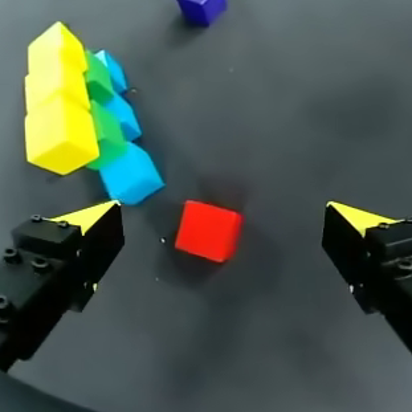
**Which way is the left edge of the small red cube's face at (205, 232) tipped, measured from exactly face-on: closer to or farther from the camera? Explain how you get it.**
Normal (right, down, forward): (-0.24, -0.09, -0.97)
Result: Farther

